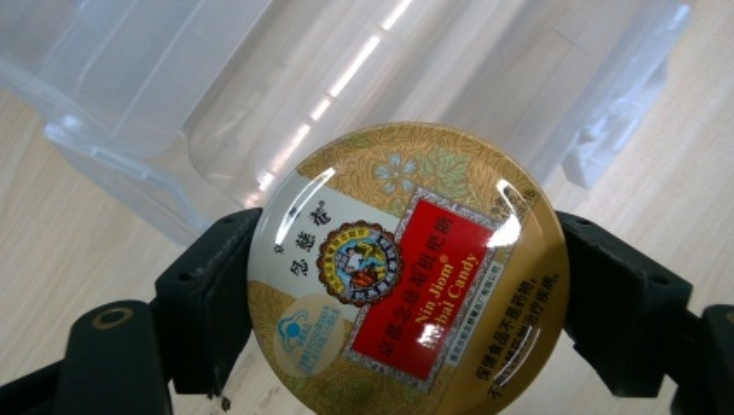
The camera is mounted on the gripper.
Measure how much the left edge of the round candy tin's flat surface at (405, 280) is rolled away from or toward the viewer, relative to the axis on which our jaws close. 2 deg away.
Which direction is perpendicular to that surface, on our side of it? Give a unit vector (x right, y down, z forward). x=-0.03, y=0.05, z=-1.00
